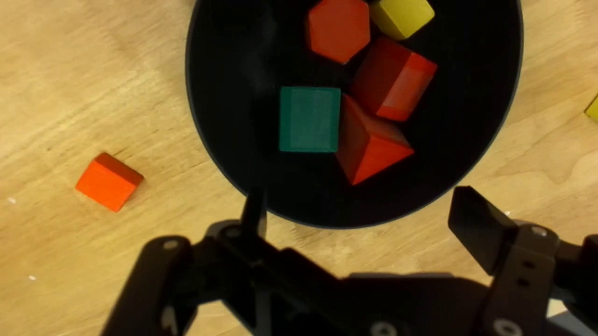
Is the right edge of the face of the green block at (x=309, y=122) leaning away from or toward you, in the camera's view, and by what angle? 4 degrees away from me.
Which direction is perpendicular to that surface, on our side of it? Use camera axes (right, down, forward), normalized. x=0.05, y=0.24, z=-0.97
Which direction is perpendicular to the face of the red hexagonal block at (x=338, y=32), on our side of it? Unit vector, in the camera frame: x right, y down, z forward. x=0.10, y=0.39, z=-0.91
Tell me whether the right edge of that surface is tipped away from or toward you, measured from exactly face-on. Away from me.
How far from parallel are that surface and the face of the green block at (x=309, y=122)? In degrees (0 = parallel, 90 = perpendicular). 10 degrees.
